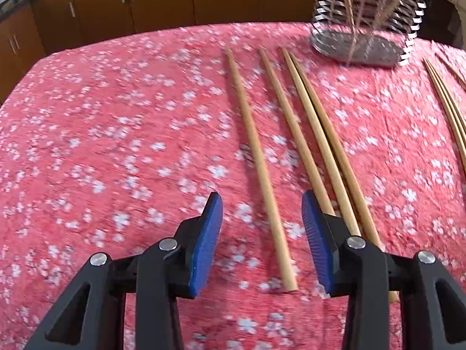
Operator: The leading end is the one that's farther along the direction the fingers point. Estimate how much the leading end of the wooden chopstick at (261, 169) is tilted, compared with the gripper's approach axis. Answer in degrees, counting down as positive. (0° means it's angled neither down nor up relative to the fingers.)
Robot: -32
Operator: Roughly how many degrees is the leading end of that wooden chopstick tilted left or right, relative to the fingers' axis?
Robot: left by 14 degrees
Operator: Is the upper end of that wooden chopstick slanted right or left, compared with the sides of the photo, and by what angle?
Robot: left by 15 degrees
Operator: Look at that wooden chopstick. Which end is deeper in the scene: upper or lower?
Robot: the upper end
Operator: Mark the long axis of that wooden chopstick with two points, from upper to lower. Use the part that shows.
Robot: (229, 47) and (294, 290)
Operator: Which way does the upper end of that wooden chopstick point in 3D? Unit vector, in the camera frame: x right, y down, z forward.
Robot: x=-0.14, y=-0.82, z=0.56
